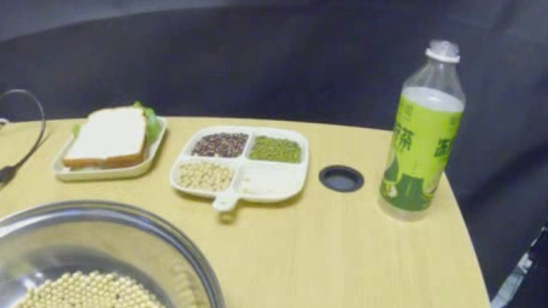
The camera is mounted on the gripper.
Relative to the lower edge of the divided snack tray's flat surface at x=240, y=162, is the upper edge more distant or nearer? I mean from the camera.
more distant
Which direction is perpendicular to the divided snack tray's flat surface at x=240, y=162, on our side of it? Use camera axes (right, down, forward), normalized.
x=0.02, y=-0.84, z=-0.54
